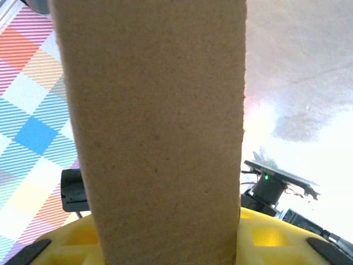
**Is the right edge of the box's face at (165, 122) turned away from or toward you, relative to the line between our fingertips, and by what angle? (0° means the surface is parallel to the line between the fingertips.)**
away by 12°

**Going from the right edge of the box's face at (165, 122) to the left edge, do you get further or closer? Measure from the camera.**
closer

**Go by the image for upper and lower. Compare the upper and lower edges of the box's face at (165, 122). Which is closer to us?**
upper

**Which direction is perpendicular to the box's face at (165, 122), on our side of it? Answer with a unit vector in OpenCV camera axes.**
x=0.21, y=0.24, z=-0.95

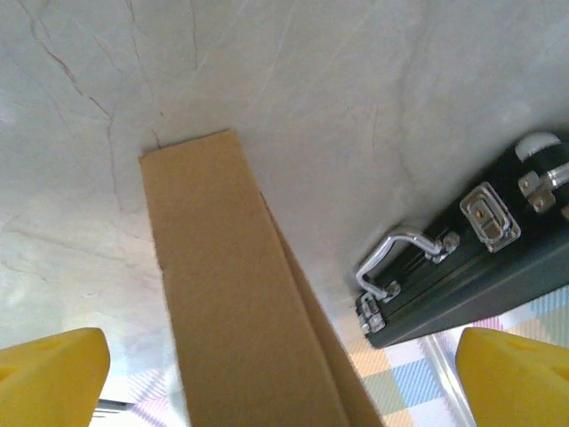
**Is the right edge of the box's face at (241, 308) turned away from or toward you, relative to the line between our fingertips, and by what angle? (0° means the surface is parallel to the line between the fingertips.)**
toward by 5°

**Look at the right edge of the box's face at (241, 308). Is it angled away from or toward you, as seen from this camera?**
toward

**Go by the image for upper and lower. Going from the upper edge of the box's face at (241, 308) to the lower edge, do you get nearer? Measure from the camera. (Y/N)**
Y

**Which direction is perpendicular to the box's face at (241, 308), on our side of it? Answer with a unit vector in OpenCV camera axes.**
x=-0.07, y=-0.52, z=-0.85

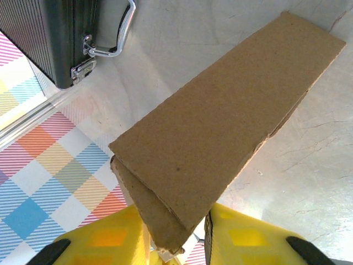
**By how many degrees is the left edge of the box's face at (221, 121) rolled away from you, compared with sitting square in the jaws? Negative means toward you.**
-3

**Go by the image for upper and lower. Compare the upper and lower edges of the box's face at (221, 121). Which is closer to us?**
lower

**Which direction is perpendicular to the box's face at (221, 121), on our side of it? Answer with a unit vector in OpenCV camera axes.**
x=0.04, y=-0.48, z=-0.88

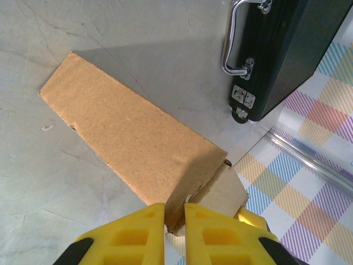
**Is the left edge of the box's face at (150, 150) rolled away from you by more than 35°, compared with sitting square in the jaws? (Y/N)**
N

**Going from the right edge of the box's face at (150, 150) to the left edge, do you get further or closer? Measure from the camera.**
further

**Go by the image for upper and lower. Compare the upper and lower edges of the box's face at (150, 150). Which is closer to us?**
lower

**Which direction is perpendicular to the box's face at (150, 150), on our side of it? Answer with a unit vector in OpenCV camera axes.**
x=-0.23, y=-0.38, z=-0.90

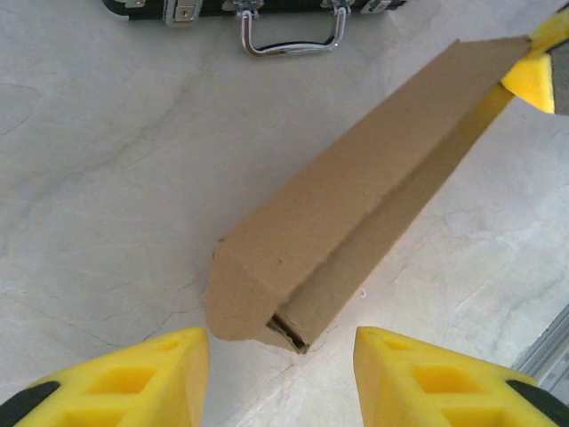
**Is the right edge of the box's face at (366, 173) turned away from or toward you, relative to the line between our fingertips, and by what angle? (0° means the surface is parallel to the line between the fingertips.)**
toward by 11°

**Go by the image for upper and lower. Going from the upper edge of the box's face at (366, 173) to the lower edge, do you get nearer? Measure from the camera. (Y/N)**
Y

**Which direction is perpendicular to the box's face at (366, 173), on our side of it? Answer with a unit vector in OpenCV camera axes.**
x=-0.18, y=-0.70, z=-0.69

